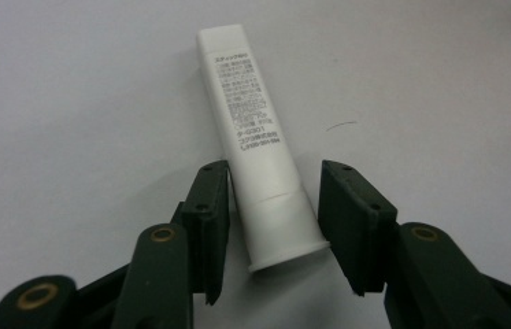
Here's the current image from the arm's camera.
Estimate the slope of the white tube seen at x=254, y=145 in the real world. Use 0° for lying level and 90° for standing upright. 3 deg
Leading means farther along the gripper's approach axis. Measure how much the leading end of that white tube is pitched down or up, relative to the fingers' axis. Up by 57 deg
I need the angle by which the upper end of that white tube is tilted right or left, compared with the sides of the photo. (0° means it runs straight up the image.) Left by 18 deg
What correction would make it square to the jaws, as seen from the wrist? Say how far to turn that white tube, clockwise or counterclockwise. Turn it clockwise by 19 deg
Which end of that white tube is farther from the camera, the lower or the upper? Upper
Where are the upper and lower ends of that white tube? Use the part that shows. x=216, y=25 and x=290, y=260
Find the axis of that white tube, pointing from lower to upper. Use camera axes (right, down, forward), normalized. (-0.29, -0.92, 0.25)
